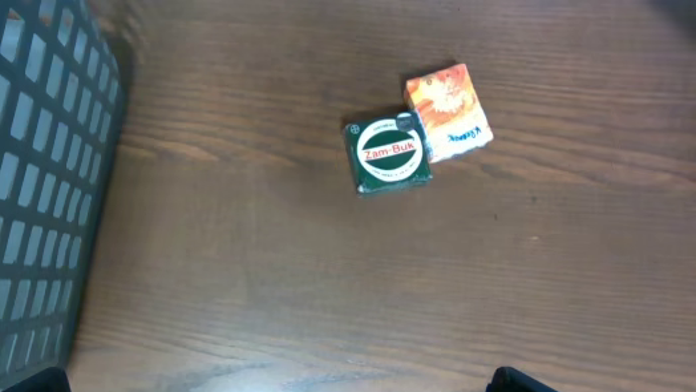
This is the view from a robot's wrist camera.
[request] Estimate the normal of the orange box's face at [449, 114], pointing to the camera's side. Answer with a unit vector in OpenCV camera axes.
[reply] x=0.00, y=-0.19, z=-0.98
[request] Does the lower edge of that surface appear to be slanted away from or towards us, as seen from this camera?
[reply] Towards us.
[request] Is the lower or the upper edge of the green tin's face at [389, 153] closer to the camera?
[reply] The lower edge.
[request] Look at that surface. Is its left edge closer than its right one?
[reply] Yep.
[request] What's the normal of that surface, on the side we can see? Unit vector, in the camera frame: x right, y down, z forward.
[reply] x=0.08, y=-0.23, z=-0.97
